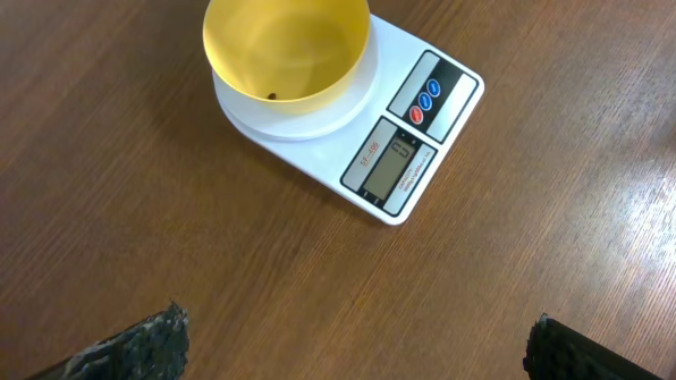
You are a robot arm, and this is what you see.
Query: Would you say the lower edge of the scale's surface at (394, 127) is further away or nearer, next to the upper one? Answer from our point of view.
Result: nearer
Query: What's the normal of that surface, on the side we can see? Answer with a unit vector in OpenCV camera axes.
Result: (-0.02, -0.19, -0.98)
